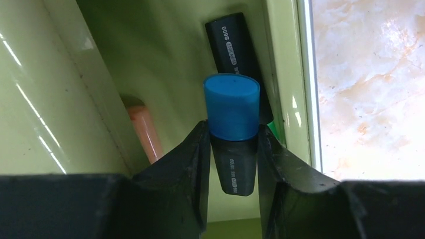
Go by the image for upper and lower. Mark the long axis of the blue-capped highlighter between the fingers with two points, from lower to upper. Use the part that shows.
(236,196) and (229,73)
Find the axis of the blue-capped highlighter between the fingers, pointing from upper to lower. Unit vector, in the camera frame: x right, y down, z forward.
(0.09, 0.74, 0.67)
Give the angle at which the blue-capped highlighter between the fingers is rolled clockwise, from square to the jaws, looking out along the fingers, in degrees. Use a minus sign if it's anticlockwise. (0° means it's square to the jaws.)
-2
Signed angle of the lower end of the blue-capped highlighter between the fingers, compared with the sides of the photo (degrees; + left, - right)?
-3
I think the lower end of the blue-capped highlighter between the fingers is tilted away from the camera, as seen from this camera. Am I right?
Yes
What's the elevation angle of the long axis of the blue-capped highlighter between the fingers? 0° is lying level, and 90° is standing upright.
11 degrees
